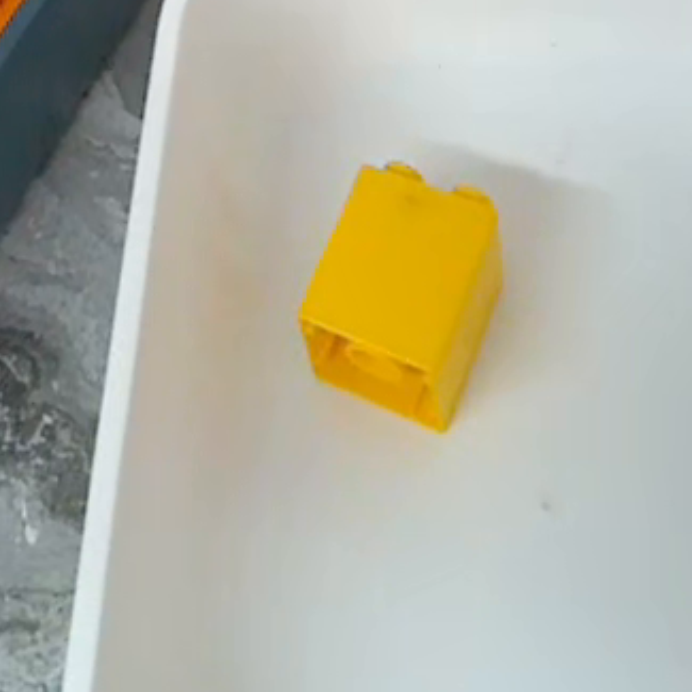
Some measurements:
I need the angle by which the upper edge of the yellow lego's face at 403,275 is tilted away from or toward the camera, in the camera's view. 27° away.
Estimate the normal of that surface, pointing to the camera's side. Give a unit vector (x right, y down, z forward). (-0.09, -0.41, -0.91)
